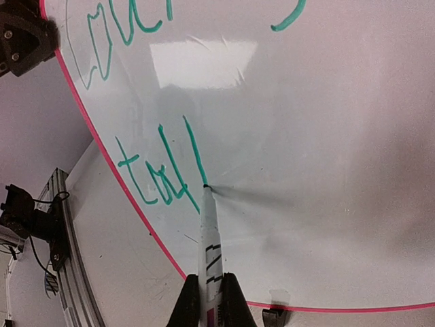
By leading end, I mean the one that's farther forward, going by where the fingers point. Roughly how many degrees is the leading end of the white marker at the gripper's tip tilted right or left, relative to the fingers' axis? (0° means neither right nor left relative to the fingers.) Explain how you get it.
Ends: upper (208, 185); lower (212, 326)
Axis, lower to upper (right, down, forward): (-0.05, -0.57, 0.82)
Fingers: (-0.02, -0.44, 0.90)
Result: 2 degrees left
